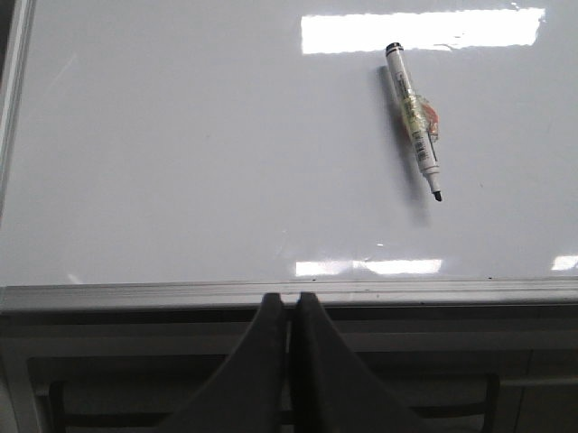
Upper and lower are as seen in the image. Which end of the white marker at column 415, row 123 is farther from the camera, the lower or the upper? the upper end
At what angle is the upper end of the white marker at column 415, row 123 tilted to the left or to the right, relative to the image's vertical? 18 degrees to the left
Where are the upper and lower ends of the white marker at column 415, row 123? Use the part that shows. column 390, row 44 and column 440, row 200
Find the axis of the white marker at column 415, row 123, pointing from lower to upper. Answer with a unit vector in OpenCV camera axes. x=-0.23, y=-0.95, z=0.19
